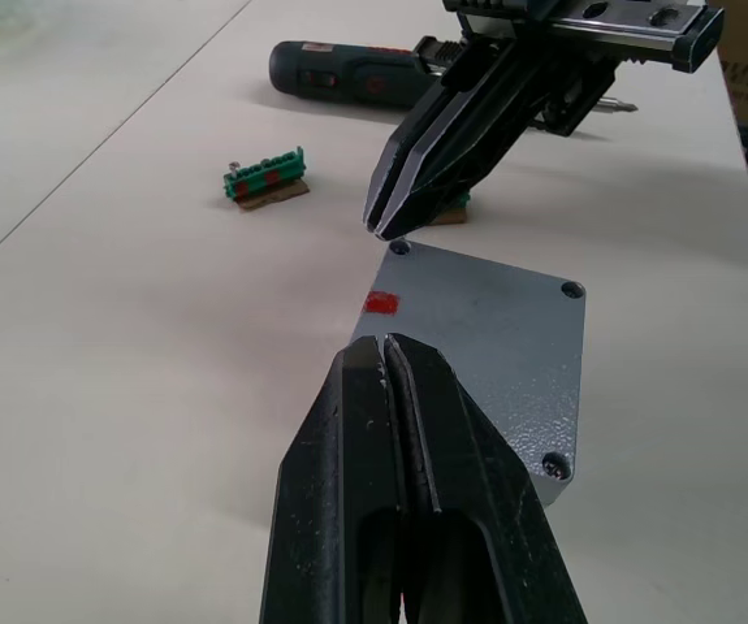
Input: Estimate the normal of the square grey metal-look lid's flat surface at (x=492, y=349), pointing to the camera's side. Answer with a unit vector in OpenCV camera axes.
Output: x=0.10, y=-0.58, z=-0.81
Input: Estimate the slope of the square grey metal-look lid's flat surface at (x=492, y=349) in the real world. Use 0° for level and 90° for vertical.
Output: 3°
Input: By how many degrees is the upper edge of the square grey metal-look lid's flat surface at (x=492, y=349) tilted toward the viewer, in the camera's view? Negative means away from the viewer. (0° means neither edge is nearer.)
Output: -33
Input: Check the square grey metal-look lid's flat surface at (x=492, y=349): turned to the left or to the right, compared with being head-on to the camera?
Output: right
